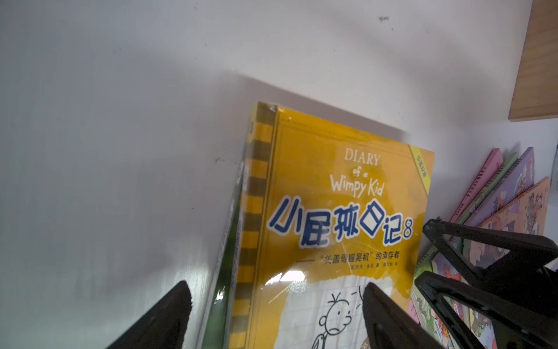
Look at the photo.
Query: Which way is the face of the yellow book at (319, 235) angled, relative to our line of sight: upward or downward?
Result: downward
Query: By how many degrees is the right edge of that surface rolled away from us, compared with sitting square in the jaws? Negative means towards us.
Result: 24
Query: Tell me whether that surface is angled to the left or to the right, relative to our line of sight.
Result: to the right
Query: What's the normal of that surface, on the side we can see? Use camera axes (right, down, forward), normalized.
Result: [0.41, 0.07, -0.91]
